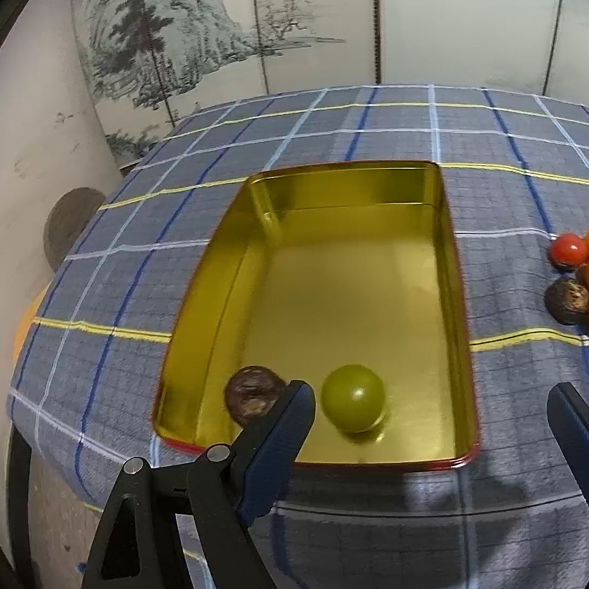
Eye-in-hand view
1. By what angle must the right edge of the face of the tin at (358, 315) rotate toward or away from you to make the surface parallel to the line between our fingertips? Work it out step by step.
Normal (right, down, forward): (-0.27, -0.60, -0.75)
Line between the fingertips: (0.92, 0.01, -0.38)
Result: turn it 2° toward me
